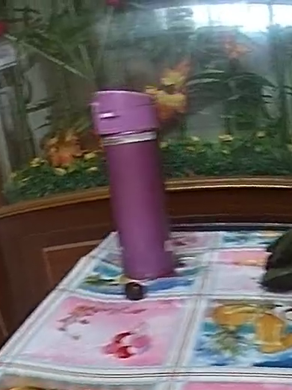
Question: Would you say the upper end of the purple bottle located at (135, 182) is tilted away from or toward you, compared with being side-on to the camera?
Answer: Toward

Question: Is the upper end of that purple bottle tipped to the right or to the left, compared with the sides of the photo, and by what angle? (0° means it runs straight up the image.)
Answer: 7 deg left

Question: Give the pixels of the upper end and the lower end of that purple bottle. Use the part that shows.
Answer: (123, 87) and (147, 280)

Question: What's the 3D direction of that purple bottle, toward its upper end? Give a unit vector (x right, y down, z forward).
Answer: x=-0.11, y=-0.98, z=-0.17

